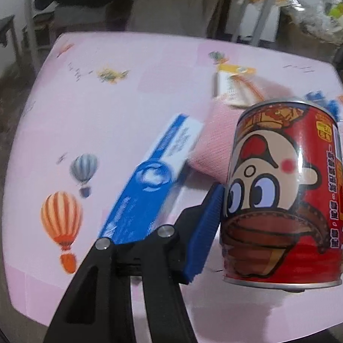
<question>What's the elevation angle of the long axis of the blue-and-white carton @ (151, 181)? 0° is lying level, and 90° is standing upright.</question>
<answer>0 degrees.</answer>
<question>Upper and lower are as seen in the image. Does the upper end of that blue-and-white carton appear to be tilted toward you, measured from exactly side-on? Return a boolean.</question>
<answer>False</answer>
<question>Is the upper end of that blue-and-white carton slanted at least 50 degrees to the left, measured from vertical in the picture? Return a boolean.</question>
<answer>False</answer>
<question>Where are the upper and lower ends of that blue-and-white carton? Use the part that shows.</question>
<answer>(193, 116) and (116, 249)</answer>
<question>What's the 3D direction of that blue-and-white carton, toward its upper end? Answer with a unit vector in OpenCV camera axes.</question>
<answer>[0.45, -0.75, 0.49]</answer>
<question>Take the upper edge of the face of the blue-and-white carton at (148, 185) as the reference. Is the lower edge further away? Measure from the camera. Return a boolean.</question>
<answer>False</answer>
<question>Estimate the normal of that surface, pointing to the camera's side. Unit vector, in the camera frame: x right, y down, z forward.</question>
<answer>[-0.03, -0.56, -0.83]</answer>
